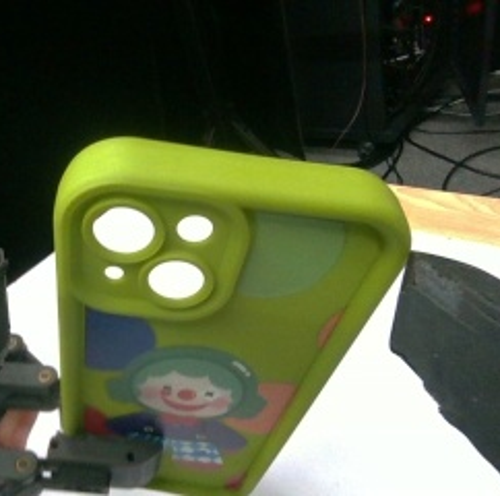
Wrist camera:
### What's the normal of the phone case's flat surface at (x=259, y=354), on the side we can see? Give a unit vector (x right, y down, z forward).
x=0.05, y=0.64, z=-0.76

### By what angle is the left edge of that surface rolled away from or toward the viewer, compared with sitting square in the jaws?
6 degrees away.

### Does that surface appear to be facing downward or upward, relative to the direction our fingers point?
Down.

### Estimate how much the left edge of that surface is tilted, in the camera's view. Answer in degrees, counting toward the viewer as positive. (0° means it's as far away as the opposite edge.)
5

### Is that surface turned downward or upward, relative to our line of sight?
Down.

